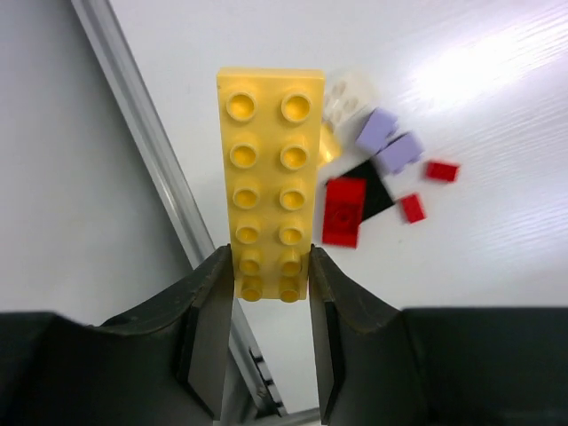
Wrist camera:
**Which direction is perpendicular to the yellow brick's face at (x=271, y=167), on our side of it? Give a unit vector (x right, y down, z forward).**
[-0.05, 0.55, -0.83]

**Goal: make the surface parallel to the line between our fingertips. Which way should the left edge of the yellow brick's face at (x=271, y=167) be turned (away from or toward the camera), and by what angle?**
Turn it 3 degrees toward the camera.

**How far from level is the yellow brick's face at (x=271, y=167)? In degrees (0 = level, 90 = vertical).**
23 degrees.

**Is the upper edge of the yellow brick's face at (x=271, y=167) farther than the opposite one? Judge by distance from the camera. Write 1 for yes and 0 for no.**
0

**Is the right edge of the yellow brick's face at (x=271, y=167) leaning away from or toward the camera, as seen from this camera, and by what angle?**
5 degrees toward the camera.

